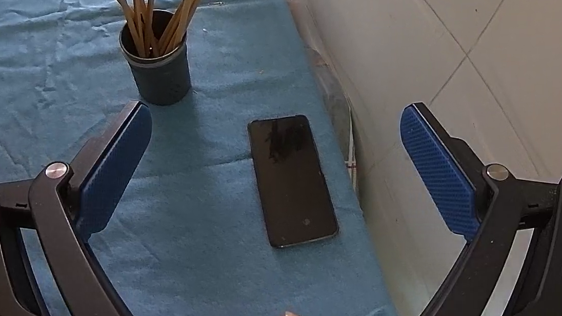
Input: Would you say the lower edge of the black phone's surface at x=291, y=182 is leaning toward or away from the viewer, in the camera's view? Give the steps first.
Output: Normal (right, down, forward): x=0.10, y=-0.37, z=-0.92
Result: Toward.
